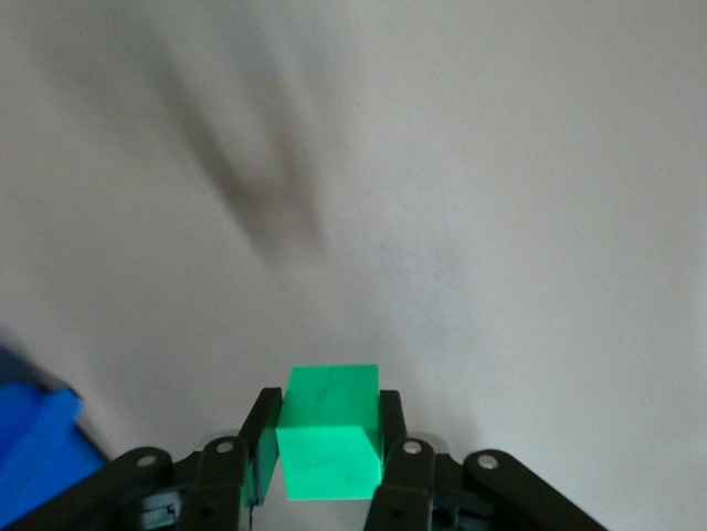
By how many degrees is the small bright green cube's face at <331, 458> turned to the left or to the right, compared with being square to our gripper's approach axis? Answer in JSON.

{"direction": "left", "degrees": 3}

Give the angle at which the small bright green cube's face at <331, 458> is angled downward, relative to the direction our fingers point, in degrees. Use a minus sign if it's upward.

15

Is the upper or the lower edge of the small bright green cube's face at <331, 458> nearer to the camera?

Upper

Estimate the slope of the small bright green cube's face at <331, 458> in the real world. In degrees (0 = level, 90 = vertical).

12°

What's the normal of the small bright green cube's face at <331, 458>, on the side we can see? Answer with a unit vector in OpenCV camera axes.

x=-0.06, y=0.33, z=-0.94

